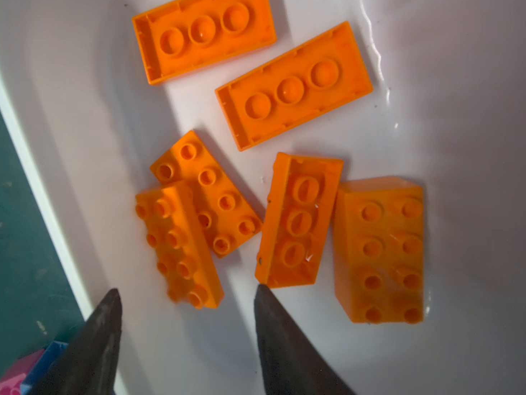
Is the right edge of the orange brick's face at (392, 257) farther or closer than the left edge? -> Farther
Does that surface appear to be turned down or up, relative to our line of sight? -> Down
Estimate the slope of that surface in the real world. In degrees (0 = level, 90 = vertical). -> 4 deg
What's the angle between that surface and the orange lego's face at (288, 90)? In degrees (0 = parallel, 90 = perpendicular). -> 2 deg
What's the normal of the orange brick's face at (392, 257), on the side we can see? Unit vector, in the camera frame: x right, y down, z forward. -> x=0.16, y=0.24, z=-0.96
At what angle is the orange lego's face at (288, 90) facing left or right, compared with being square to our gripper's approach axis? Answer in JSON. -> {"direction": "left", "degrees": 10}
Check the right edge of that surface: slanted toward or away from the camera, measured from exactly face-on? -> Away
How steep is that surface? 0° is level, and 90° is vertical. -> 1 deg
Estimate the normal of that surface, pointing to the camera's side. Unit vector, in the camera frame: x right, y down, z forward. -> x=0.16, y=0.28, z=-0.95
